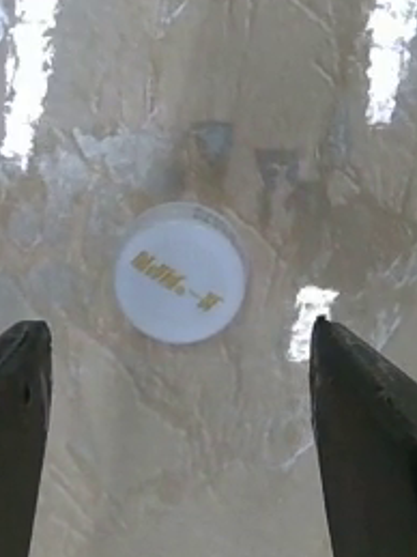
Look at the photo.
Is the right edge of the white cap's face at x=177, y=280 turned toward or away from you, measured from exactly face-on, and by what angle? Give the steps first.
Normal (right, down, forward): [-0.05, 0.34, -0.94]
Result: 5° toward

